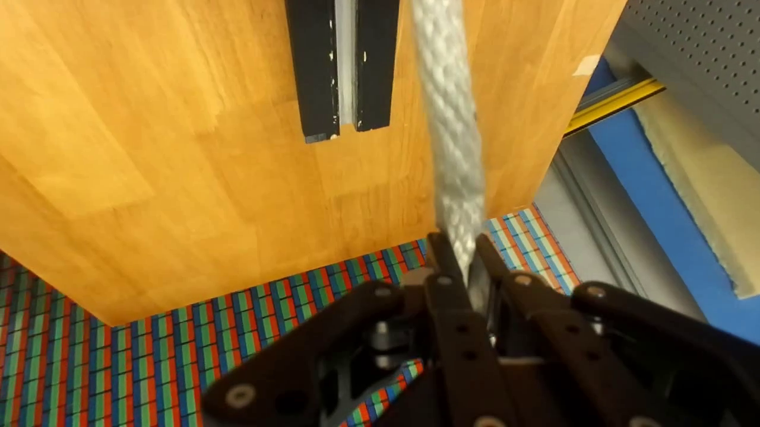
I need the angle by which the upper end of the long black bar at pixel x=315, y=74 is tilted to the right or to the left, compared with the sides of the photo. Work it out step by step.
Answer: Ends: upper x=311, y=0; lower x=319, y=142
Result: Left by 3 degrees.
